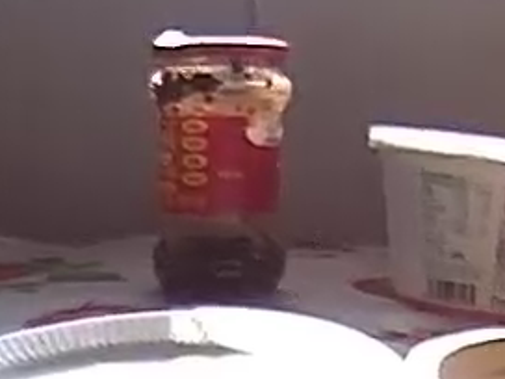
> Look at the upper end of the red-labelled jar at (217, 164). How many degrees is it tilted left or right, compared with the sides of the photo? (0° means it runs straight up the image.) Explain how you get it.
Ends: upper (214, 32); lower (220, 299)
Result: Left by 1°
